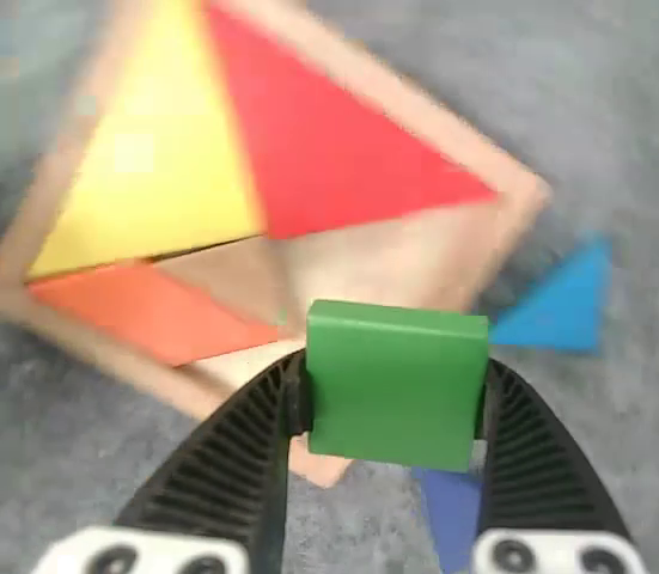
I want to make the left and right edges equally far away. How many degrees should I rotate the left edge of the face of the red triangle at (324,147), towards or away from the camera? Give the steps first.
Normal (right, down, forward): [-0.06, 0.25, -0.97]
Result: Turn it towards the camera by 4°
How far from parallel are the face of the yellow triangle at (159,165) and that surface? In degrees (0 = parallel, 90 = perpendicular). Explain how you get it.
Normal (right, down, forward): [-0.10, 0.26, -0.96]
Other normal: [-0.06, 0.25, -0.97]
Result: 2°
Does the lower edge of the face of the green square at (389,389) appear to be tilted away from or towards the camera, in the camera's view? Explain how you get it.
Normal (right, down, forward): [-0.23, 0.36, -0.90]
Result: Away
